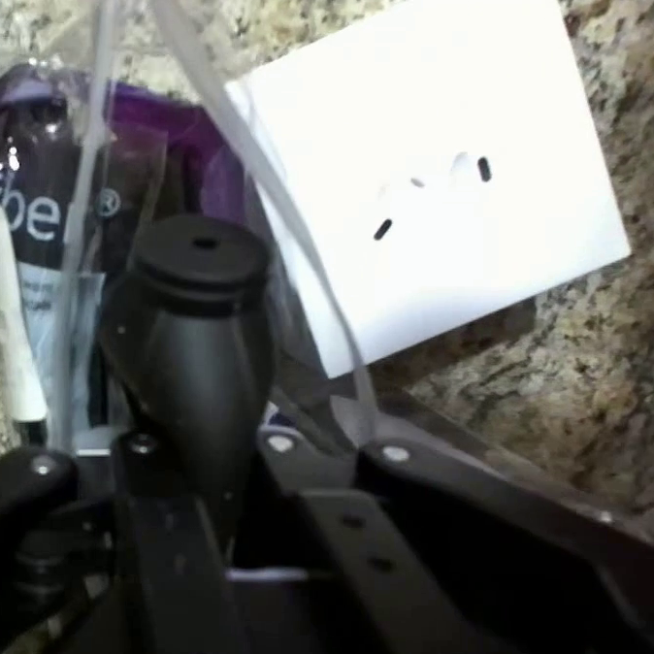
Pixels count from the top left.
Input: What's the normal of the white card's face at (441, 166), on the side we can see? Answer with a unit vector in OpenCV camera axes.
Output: [0.33, 0.11, -0.94]
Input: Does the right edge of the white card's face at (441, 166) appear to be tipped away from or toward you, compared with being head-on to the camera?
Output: away
